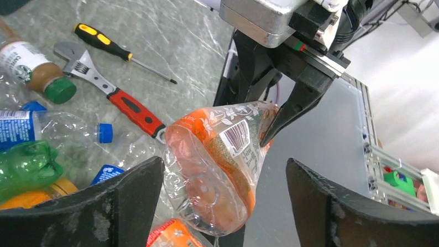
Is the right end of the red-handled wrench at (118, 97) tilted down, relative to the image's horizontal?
yes
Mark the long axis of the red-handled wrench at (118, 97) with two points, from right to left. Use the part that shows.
(168, 138) and (54, 44)
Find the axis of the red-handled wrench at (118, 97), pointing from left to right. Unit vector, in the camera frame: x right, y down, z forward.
(0.76, 0.65, 0.04)
